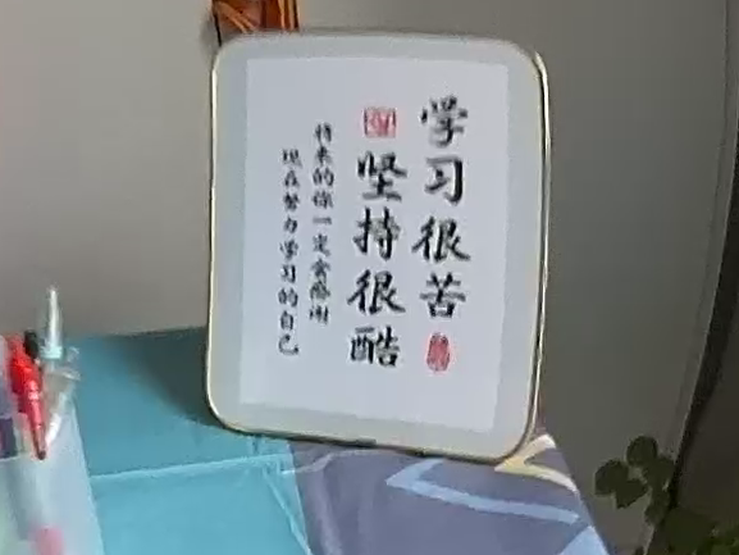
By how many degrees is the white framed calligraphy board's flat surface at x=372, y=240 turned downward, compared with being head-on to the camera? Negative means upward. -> -4
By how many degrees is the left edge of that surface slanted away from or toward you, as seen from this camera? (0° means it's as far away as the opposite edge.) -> 7° away from me.
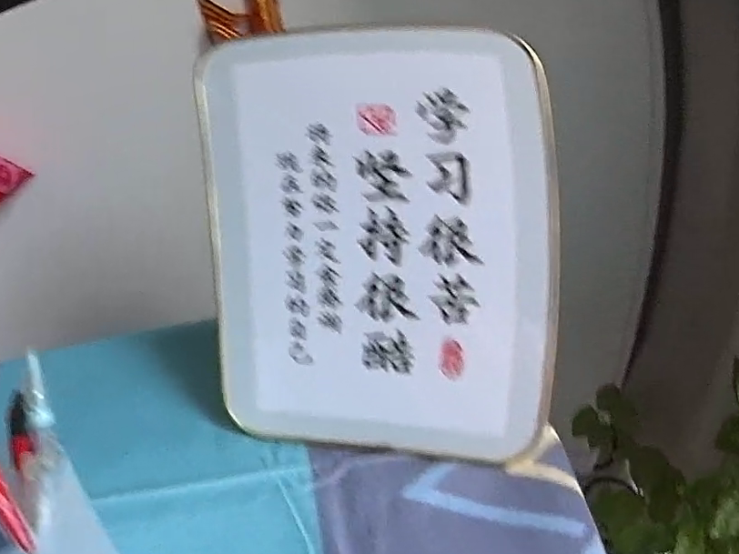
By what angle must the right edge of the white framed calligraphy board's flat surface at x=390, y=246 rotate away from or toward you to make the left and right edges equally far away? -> Turn it 4° away from me.
